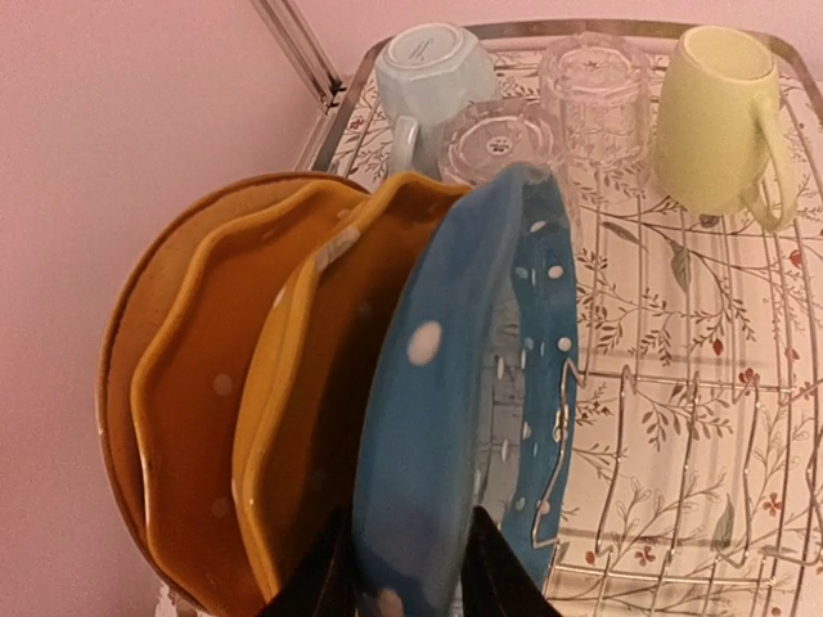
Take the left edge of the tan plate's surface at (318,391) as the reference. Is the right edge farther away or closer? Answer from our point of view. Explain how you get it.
Normal (right, down, forward): x=0.85, y=0.00, z=-0.53
Result: Farther away
